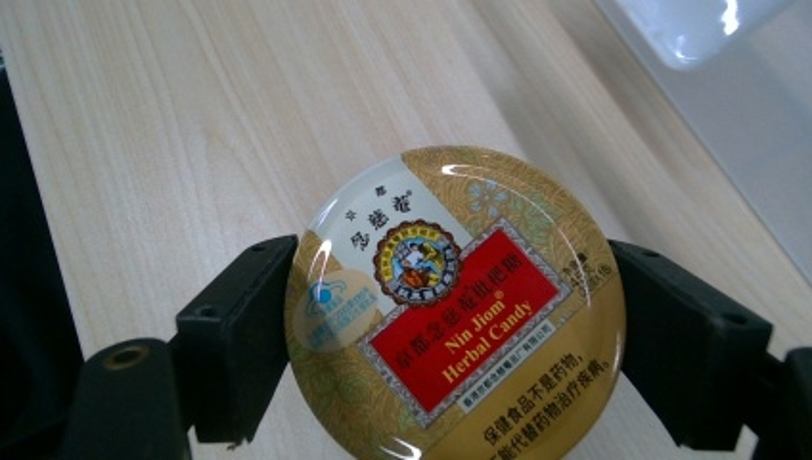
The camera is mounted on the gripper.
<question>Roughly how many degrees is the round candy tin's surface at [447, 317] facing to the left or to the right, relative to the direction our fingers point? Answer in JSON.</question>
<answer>{"direction": "left", "degrees": 2}</answer>
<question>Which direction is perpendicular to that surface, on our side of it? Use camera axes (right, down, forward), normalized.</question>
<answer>[-0.02, -0.22, -0.98]</answer>
